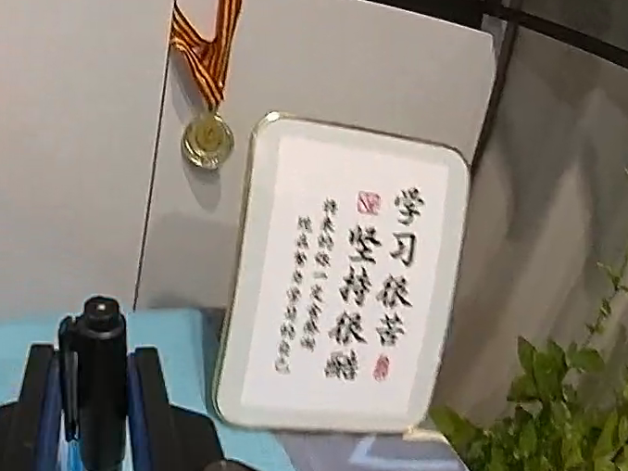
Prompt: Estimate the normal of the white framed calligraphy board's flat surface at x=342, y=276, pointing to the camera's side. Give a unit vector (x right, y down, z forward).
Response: x=0.31, y=0.07, z=-0.95

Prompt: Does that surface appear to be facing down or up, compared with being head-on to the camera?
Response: down

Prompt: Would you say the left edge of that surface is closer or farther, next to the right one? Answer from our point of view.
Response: closer

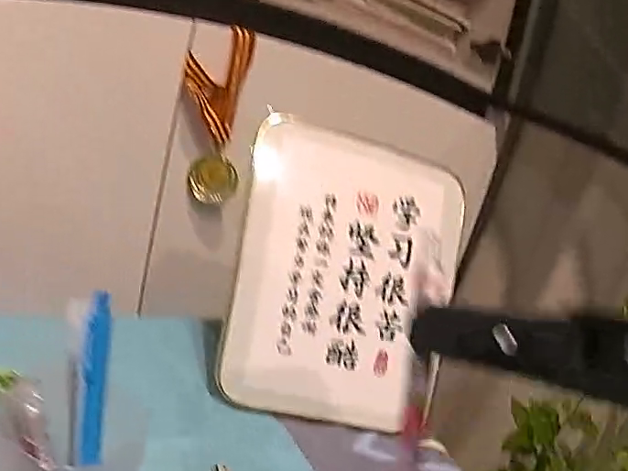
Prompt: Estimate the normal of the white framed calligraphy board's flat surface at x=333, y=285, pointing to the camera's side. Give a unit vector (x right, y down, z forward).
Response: x=0.32, y=-0.13, z=-0.94

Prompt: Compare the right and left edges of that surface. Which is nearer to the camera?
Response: the left edge

